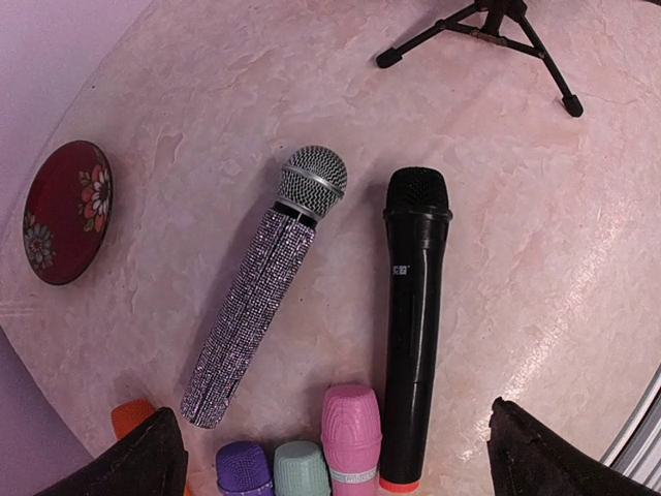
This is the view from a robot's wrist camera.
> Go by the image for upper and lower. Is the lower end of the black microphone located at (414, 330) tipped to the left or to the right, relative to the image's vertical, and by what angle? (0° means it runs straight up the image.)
4° to the left
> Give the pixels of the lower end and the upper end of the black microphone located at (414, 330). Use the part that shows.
(397, 492) and (418, 167)
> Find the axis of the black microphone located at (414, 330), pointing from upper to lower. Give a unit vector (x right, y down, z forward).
(-0.03, 1.00, -0.02)
